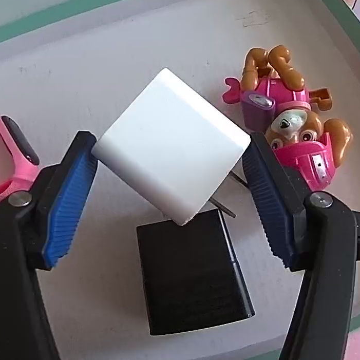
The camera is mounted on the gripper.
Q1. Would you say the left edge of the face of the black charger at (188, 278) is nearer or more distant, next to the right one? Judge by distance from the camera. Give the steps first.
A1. Normal (right, down, forward): x=-0.17, y=-0.29, z=-0.94
Result: More distant

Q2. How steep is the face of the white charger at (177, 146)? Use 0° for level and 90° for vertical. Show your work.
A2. Normal (right, down, forward): x=0.14, y=0.03, z=-0.99
Up: x=-0.15, y=-0.25, z=-0.96
Result: 23°

